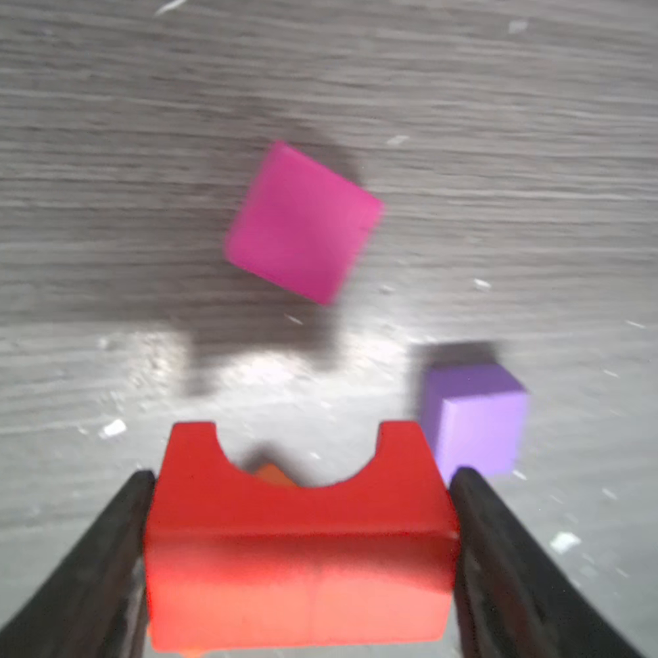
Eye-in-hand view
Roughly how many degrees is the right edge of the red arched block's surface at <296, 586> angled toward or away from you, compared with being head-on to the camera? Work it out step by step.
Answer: Normal (right, down, forward): [0.12, 0.39, -0.91]
Result: Away from me by 4°
